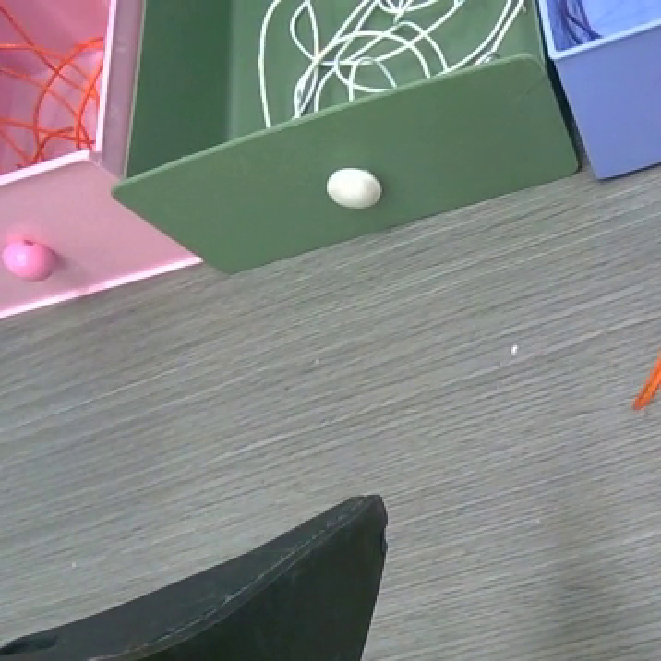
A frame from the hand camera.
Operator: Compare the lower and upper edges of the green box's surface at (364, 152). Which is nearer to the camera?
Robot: the upper edge
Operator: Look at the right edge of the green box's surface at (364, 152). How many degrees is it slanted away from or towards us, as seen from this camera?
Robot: 0 deg
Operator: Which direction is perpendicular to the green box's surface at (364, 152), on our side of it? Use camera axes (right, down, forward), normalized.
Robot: (0.00, 0.87, -0.49)
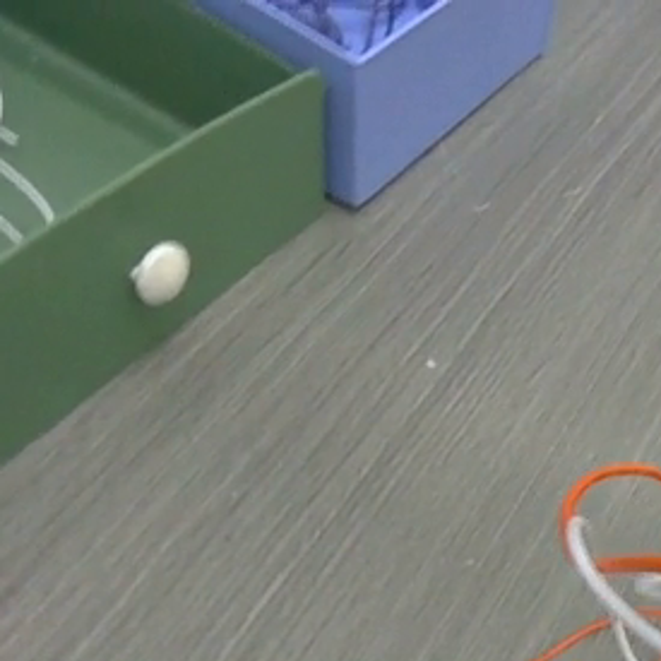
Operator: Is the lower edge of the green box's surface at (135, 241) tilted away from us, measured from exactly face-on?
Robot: yes
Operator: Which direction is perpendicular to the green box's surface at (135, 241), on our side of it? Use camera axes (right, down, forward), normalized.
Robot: (0.79, 0.45, -0.41)
